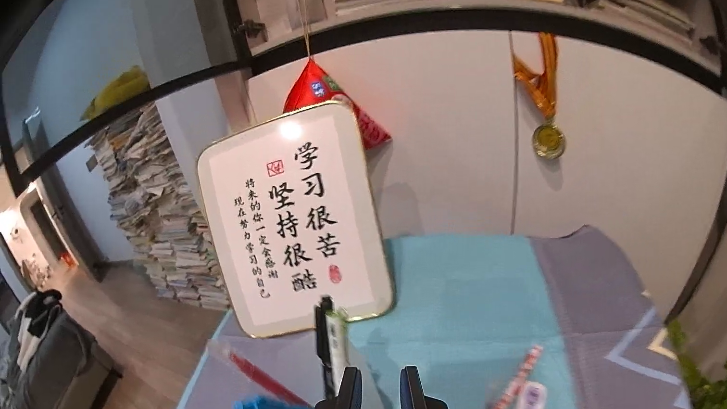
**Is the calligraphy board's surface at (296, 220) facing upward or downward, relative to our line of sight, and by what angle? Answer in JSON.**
{"direction": "down", "degrees": 4}

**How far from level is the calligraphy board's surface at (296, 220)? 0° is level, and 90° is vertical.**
64°

